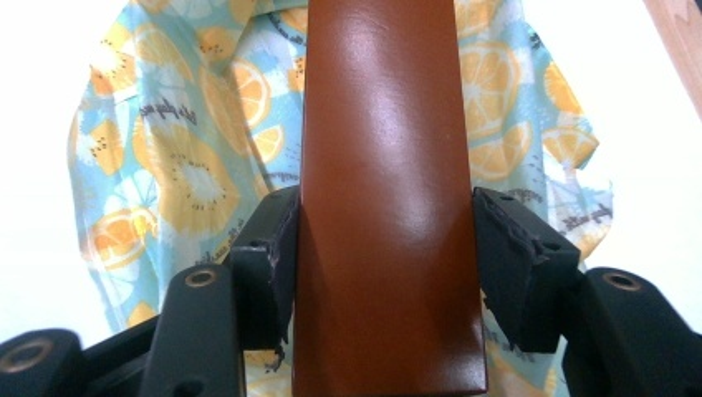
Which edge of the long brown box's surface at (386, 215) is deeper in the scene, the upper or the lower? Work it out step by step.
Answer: Normal (right, down, forward): (0.03, -0.24, -0.97)
Result: the upper edge
